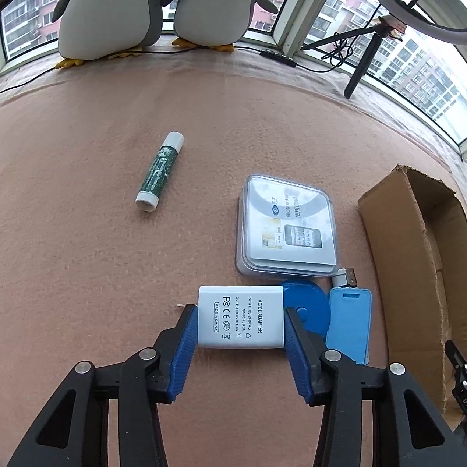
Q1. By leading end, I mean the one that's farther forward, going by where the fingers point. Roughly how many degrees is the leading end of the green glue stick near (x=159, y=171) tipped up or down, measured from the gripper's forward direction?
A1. 52° up

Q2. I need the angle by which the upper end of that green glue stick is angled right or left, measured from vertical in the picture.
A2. 25° right

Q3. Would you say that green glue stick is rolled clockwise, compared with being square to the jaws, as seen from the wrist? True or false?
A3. True

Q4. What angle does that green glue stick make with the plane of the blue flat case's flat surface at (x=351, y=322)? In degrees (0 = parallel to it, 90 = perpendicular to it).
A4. 7°

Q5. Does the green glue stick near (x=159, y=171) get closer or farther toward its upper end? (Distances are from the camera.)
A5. Farther

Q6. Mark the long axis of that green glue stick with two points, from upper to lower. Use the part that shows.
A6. (x=179, y=132) and (x=142, y=210)

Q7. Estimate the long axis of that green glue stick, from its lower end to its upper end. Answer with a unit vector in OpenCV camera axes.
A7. [0.17, -0.88, 0.44]

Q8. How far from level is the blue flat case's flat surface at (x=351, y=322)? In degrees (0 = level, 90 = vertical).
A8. 18°

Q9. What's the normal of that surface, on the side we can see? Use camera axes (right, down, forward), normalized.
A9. [-0.09, -0.35, -0.93]

